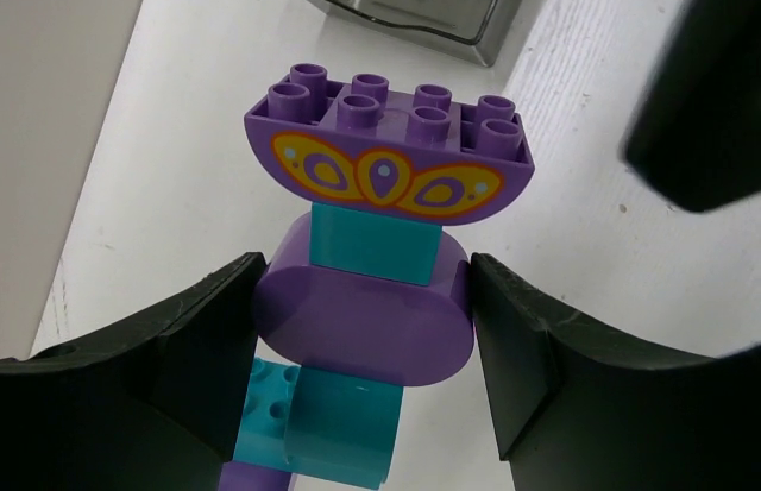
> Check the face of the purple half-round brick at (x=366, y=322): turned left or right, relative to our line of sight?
Left.
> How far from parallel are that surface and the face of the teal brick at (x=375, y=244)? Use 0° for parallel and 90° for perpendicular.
4 degrees.
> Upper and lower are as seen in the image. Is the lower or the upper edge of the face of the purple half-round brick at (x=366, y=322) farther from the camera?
Lower.
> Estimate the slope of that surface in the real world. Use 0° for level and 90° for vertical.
32 degrees.
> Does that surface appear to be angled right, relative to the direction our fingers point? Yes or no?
No.
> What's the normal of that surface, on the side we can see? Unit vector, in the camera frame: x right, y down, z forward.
x=-0.14, y=0.53, z=-0.84
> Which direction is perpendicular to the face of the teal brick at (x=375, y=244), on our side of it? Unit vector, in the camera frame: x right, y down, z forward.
x=-0.14, y=0.58, z=-0.80
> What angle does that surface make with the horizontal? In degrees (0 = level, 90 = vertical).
35 degrees.
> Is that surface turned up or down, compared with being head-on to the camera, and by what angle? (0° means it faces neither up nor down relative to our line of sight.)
36 degrees down.
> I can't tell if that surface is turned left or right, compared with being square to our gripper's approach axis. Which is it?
Left.
